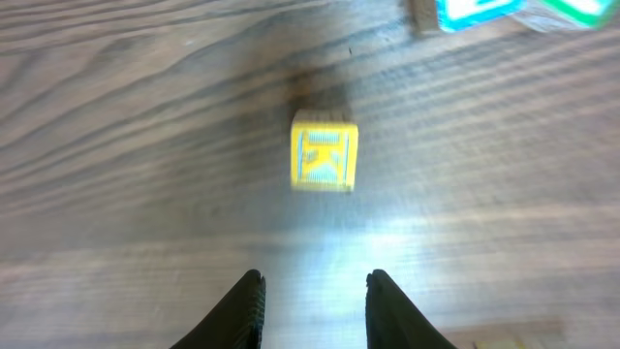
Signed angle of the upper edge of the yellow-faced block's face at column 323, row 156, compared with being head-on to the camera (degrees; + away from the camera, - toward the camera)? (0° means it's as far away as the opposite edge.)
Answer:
-23
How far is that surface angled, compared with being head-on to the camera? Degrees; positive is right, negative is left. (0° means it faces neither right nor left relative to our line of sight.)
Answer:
3
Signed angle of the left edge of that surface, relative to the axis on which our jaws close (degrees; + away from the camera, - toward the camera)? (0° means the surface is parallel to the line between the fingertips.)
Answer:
-1
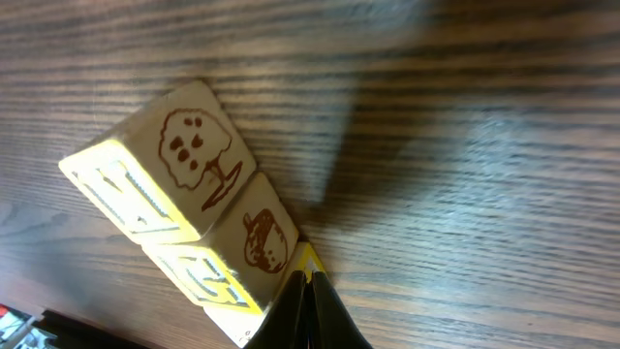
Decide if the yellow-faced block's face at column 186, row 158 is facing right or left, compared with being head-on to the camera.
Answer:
right
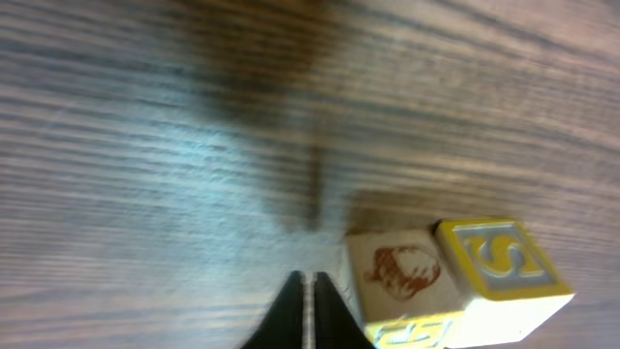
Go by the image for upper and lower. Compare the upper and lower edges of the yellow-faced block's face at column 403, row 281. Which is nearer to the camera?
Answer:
the lower edge
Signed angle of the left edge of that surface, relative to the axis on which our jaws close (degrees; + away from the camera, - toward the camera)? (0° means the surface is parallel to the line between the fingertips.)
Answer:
0
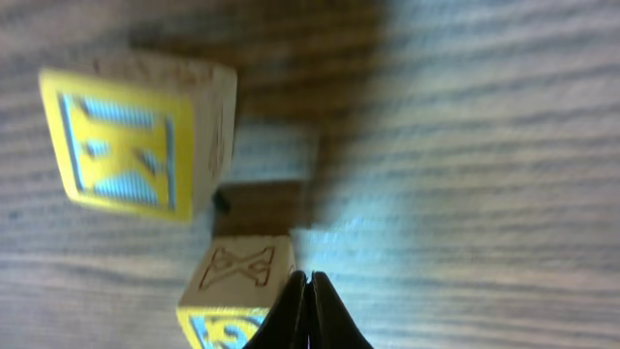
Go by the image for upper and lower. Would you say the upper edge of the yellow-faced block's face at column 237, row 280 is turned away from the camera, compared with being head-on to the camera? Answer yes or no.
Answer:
yes
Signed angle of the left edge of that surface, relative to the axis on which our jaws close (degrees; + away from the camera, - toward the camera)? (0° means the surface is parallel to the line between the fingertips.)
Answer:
5
